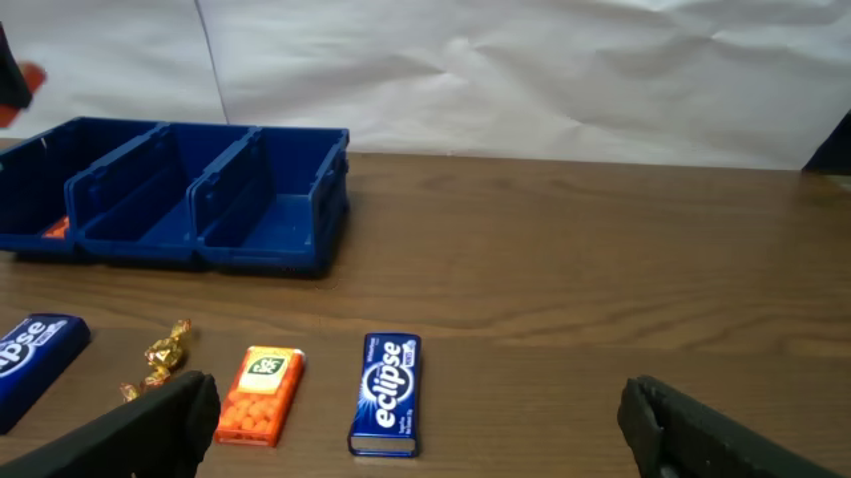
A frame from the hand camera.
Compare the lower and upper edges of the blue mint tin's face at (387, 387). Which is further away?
upper
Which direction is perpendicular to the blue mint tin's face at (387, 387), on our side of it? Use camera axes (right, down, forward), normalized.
(0.03, -0.81, -0.58)
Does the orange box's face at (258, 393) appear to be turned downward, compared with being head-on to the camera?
no
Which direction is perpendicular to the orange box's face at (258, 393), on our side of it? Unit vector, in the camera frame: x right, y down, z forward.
(0.03, -0.78, -0.63)
